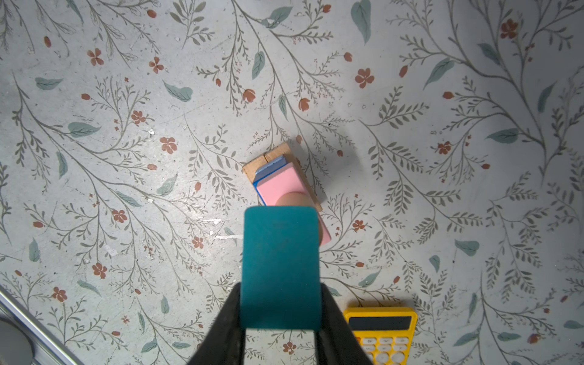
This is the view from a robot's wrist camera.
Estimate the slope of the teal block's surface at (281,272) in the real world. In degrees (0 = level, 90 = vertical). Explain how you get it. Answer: Normal (right, down, forward): (0.03, -0.20, -0.98)
Up: (0.05, 0.27, -0.96)
Result: 27 deg.
